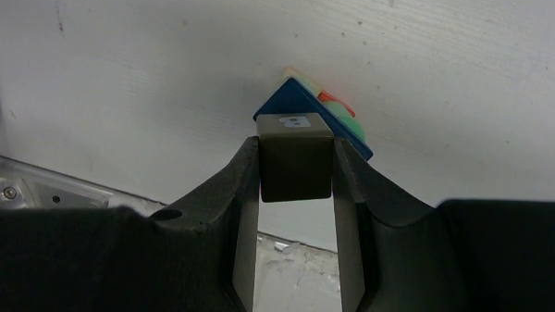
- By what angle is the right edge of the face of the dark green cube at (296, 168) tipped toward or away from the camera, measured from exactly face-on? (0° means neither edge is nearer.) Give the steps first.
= Normal (right, down, forward): (0.06, 0.30, -0.95)
Result: Away by 6°.
